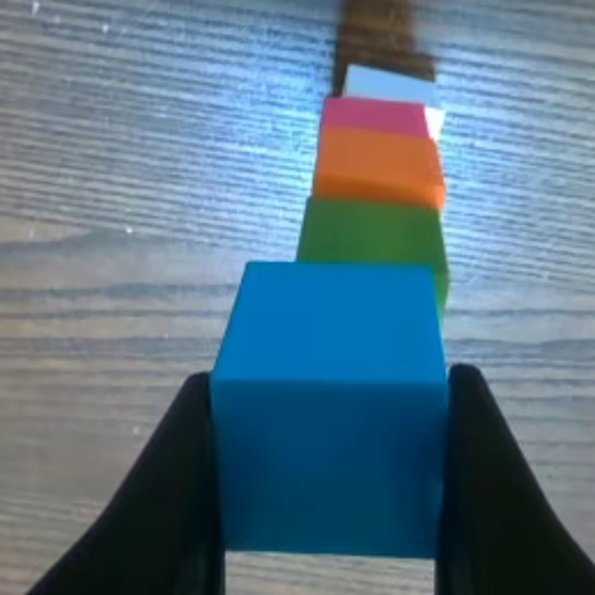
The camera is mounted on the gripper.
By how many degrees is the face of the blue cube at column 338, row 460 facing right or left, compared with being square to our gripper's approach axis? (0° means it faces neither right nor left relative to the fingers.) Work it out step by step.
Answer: Normal (right, down, forward): [-0.07, 0.38, -0.92]
Fingers: [0.03, -0.59, 0.80]
Result: Left by 2°.
